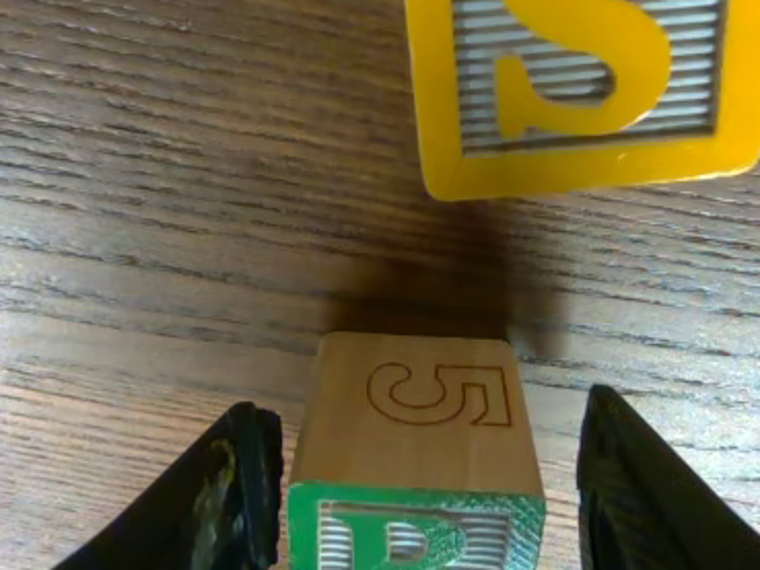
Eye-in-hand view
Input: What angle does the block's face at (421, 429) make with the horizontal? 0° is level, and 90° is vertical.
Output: 83 deg
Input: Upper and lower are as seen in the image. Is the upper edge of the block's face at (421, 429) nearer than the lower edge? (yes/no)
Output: no
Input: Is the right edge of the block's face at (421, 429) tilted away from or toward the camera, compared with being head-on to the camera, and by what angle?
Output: away by 3 deg
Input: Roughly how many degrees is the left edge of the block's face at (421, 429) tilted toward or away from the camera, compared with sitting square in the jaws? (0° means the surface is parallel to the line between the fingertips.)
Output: toward by 1 deg
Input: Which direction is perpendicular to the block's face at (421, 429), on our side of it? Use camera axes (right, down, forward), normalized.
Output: (0.00, -0.79, -0.61)
